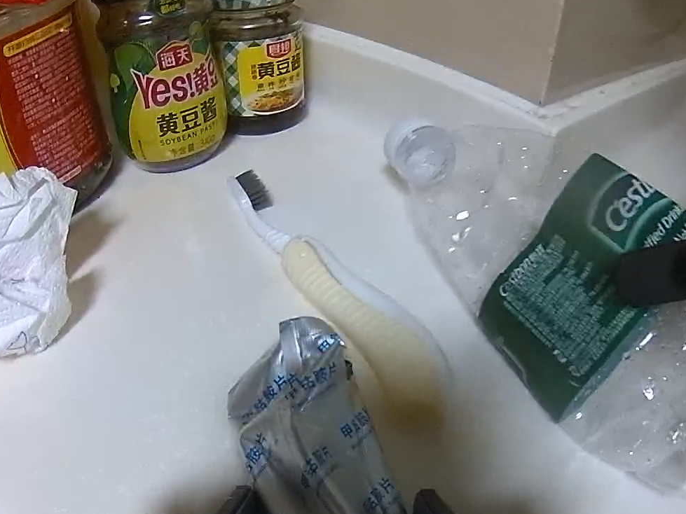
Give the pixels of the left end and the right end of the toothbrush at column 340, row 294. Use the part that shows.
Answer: column 223, row 185 and column 453, row 407
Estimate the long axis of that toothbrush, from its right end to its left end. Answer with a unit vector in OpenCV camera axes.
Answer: x=-0.57, y=-0.50, z=0.65
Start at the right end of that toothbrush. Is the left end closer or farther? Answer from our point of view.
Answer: Farther
